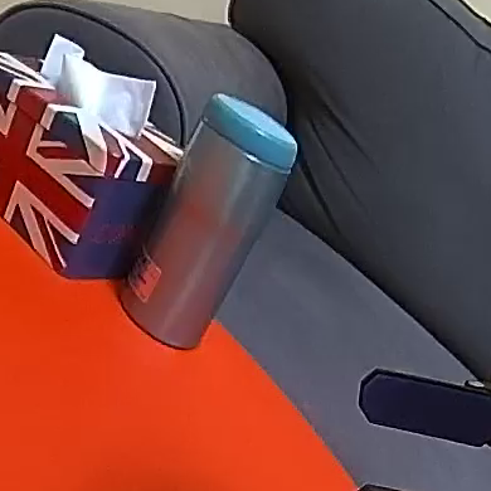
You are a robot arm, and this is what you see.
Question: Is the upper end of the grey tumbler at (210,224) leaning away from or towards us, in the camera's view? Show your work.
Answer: Ends: upper (257,108); lower (155,337)
Axis, lower to upper (right, down, forward): (0.47, -0.84, -0.28)
Result: towards

